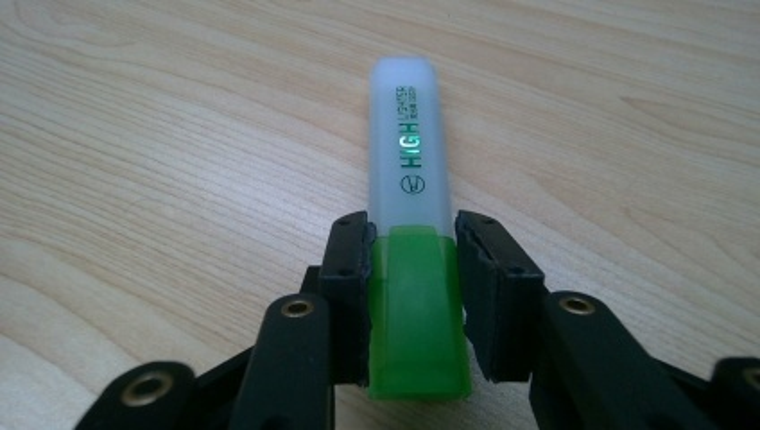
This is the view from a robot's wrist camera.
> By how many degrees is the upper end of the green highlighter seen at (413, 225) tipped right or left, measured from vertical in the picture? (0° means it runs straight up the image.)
left by 3 degrees
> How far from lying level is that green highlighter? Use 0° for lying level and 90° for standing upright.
2 degrees
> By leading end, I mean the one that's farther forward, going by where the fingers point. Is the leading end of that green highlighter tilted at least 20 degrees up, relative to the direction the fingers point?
yep
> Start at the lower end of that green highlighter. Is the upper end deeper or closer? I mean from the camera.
deeper
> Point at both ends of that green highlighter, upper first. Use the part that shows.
(404, 56) and (422, 399)
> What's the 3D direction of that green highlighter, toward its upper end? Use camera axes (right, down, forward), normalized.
x=0.00, y=-0.86, z=0.52
